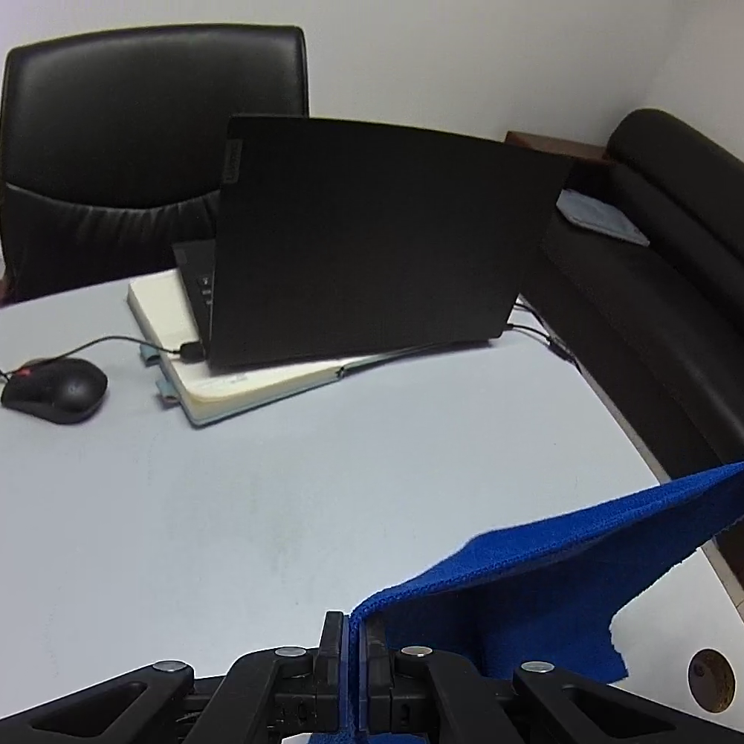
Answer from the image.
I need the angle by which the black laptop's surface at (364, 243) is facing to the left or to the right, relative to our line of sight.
28° right.

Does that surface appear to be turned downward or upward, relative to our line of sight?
Down.

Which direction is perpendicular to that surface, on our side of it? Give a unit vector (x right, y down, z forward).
x=0.41, y=0.65, z=-0.64

